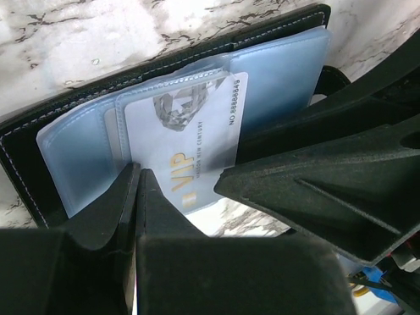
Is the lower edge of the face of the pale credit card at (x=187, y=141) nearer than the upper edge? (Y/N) N
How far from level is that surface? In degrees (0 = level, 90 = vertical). 6 deg
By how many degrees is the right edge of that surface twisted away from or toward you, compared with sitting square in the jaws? away by 23 deg
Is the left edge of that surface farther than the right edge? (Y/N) N
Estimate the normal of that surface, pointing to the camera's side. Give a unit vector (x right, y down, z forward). x=0.50, y=0.64, z=-0.59
